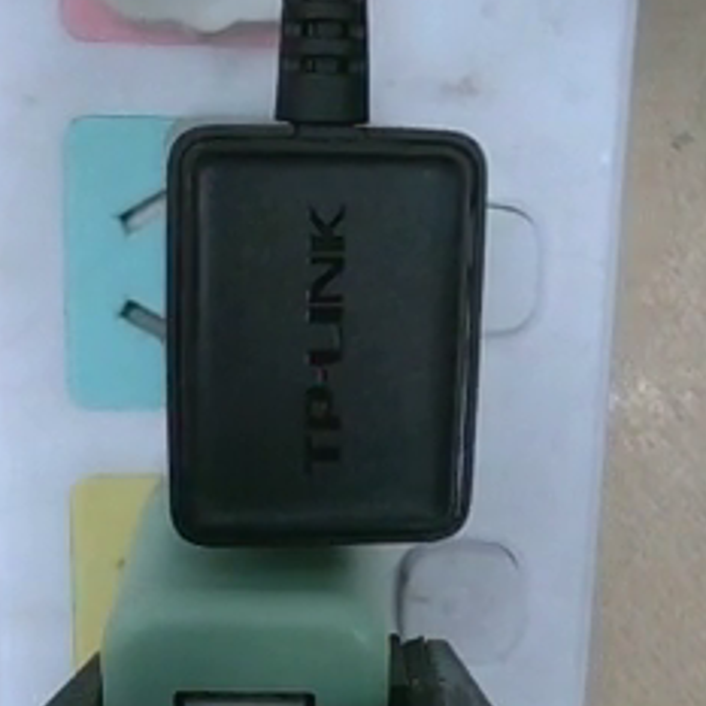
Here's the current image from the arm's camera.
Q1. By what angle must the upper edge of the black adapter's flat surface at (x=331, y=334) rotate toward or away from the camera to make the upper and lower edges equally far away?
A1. Turn it away from the camera by 8 deg.

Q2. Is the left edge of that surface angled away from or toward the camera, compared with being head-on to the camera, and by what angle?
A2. Toward by 5 deg.

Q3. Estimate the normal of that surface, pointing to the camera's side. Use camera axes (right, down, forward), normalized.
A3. (0.10, 0.15, -0.98)

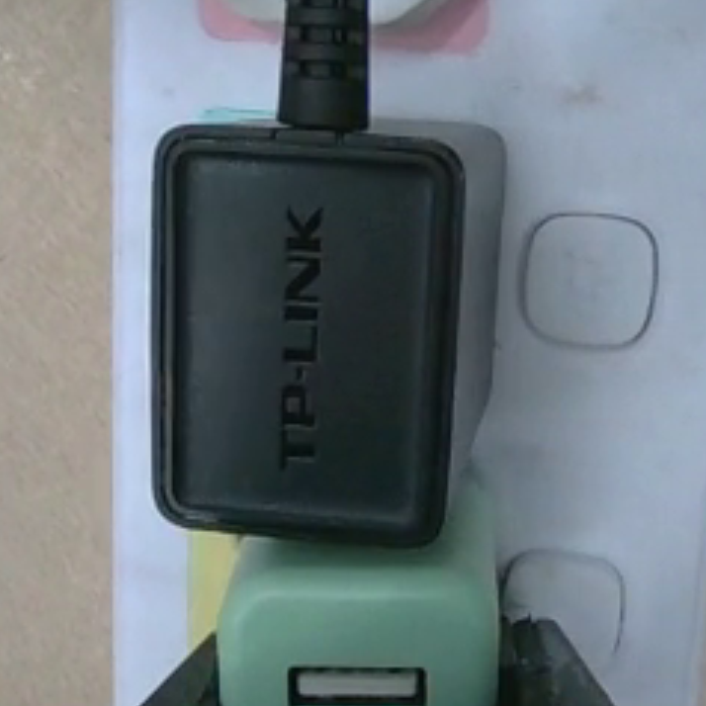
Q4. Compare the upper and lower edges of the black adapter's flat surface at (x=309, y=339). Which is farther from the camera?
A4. Lower.

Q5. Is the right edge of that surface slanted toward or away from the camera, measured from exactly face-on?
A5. Toward.

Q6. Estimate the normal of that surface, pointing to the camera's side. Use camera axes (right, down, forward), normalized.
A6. (-0.16, 0.17, -0.97)

